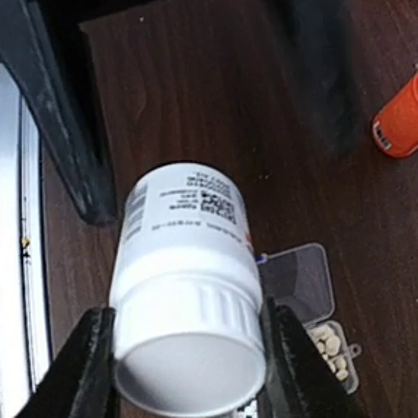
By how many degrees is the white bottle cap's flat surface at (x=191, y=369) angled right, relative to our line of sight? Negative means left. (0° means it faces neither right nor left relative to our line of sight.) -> 1
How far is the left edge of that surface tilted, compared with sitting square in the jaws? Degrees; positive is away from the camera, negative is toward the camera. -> 0
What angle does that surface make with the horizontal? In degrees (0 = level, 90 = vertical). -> 44 degrees
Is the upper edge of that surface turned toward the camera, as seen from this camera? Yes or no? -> yes
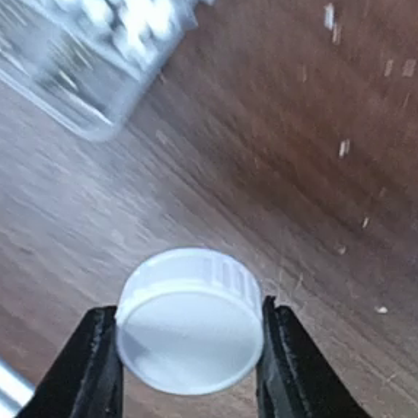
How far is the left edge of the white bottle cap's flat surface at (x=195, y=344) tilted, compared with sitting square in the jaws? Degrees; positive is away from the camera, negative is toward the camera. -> 1
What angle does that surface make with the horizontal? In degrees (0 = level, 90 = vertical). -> 6 degrees
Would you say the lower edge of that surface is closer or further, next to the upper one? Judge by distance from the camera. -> further
